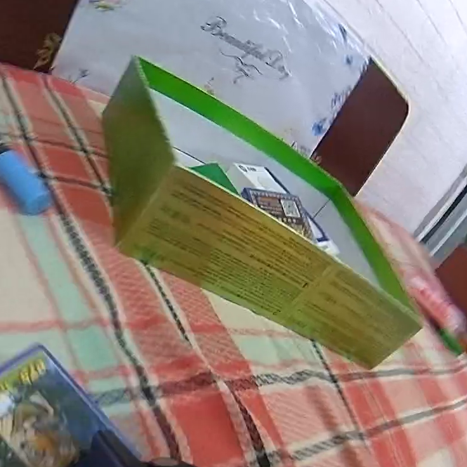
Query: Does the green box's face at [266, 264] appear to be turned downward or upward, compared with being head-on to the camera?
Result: down
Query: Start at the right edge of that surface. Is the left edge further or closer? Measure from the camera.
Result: closer
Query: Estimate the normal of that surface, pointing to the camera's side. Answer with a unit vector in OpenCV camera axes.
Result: x=0.22, y=0.62, z=-0.75
